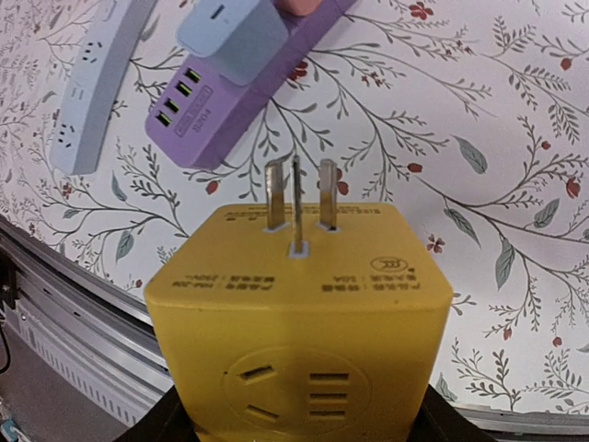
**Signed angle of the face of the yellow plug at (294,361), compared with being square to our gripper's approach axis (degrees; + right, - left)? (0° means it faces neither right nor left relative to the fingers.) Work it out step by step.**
Normal (right, down, forward): [-0.06, 0.34, -0.94]
Fingers: [0.00, -0.42, 0.91]
Result: -4

